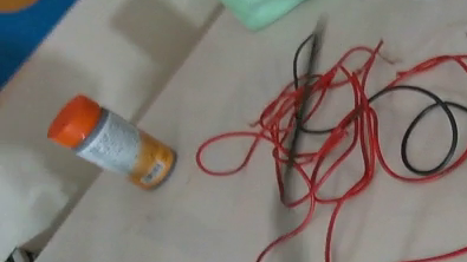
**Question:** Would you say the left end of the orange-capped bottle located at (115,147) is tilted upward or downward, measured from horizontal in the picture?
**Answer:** up

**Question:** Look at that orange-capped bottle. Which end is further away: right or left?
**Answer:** right

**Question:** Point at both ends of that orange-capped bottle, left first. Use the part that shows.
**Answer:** (58,112) and (166,178)

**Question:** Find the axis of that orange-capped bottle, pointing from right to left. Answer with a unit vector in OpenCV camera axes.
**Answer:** (-0.68, -0.55, -0.47)

